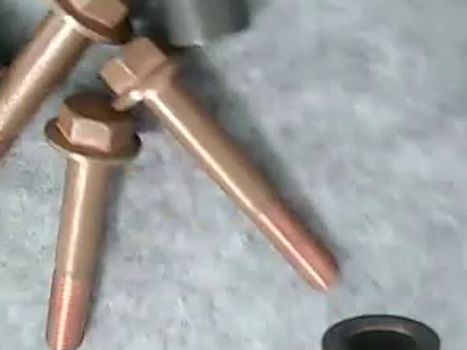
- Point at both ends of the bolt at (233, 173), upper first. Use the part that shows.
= (121, 49) and (333, 284)
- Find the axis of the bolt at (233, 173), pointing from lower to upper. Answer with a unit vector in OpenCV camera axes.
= x=-0.64, y=-0.73, z=-0.26
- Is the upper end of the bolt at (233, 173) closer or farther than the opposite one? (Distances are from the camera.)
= closer
